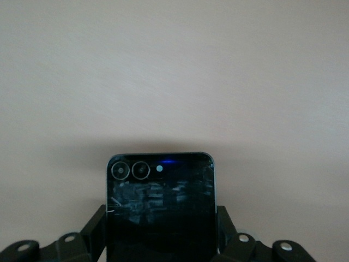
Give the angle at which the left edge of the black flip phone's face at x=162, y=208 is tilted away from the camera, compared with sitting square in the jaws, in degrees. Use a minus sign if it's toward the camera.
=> -2
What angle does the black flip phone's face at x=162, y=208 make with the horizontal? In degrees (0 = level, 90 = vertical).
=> 12°
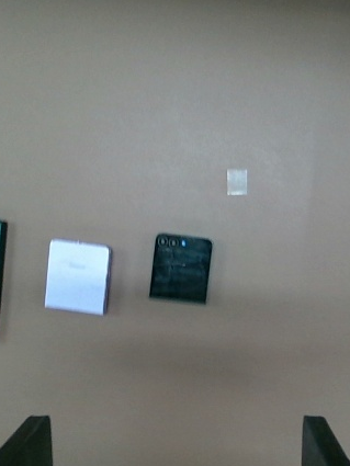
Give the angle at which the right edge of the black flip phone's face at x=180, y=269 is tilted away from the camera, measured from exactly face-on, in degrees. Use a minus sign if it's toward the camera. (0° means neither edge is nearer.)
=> -3
